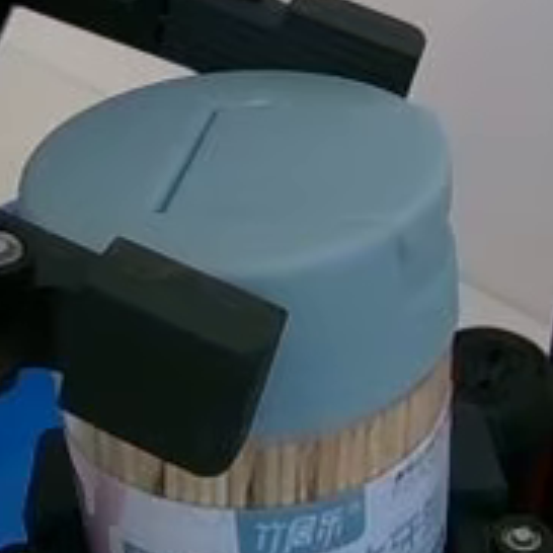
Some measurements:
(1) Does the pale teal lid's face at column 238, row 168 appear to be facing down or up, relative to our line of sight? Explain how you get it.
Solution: Normal (right, down, forward): (-0.02, -0.82, -0.58)
Result: up
